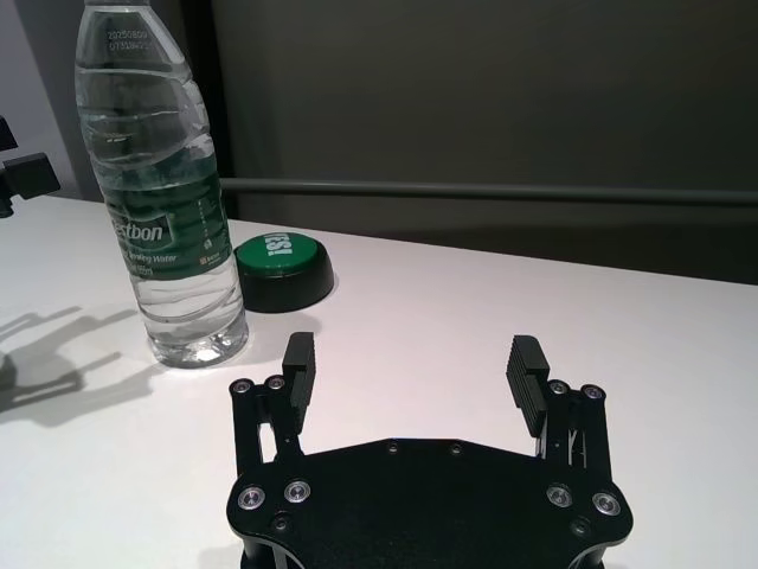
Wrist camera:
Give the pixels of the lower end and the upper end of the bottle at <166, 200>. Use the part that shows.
<211, 364> and <111, 0>
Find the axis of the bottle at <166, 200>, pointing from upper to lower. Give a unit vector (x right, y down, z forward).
[0.04, 0.88, 0.48]
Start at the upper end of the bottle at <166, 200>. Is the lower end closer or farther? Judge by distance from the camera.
Farther
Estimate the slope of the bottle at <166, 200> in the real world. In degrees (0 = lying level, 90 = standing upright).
87 degrees
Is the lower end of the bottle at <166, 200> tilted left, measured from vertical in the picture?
No
